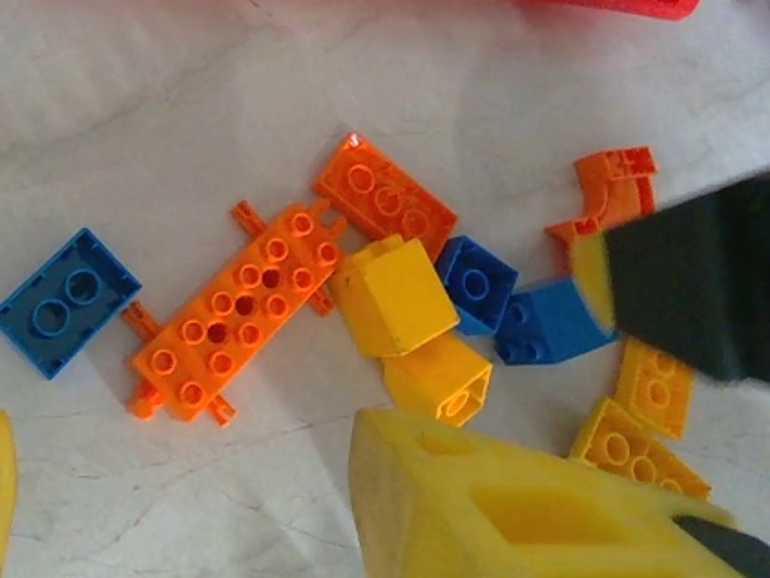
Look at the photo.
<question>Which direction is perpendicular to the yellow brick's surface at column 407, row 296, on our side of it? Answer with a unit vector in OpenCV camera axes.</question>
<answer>(0.52, -0.14, -0.84)</answer>
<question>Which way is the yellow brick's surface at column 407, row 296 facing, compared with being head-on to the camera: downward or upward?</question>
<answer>upward</answer>
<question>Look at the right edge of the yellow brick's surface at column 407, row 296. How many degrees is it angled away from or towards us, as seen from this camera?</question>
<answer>33° away from us</answer>
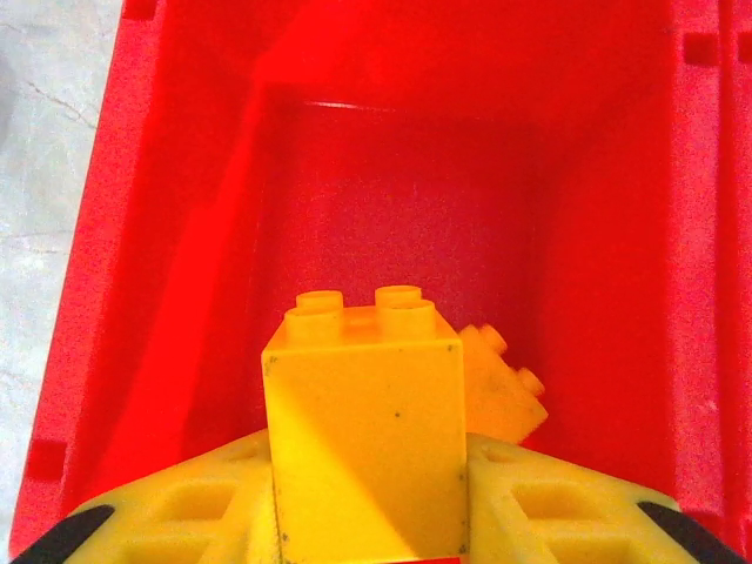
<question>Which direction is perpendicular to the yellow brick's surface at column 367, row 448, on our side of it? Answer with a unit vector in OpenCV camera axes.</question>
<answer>(0.06, 0.10, -0.99)</answer>
